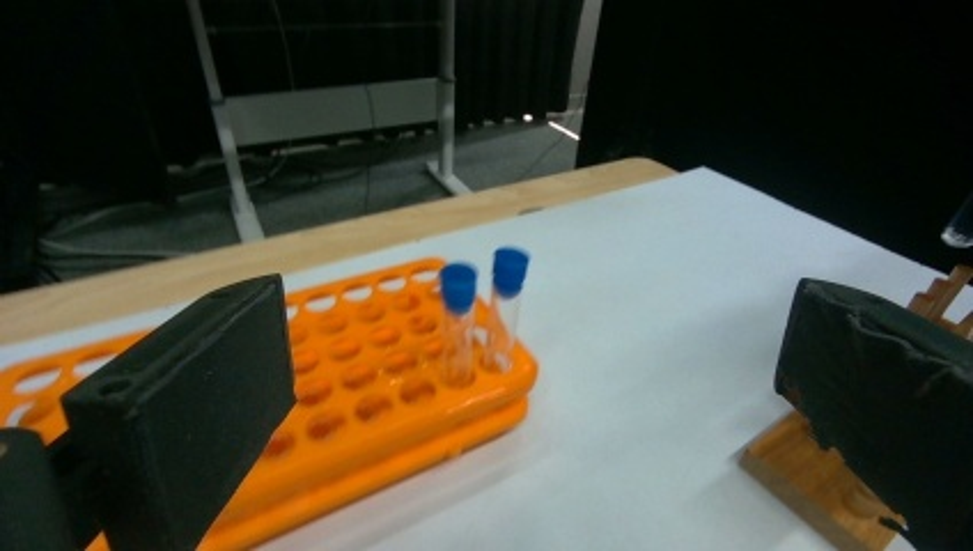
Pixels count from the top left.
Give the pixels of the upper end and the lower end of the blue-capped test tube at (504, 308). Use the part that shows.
(512, 248) and (496, 369)
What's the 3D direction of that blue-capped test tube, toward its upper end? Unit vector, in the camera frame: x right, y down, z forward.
[0.07, -0.77, -0.64]
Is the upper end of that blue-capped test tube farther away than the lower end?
no
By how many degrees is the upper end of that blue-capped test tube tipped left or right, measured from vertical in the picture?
7 degrees right
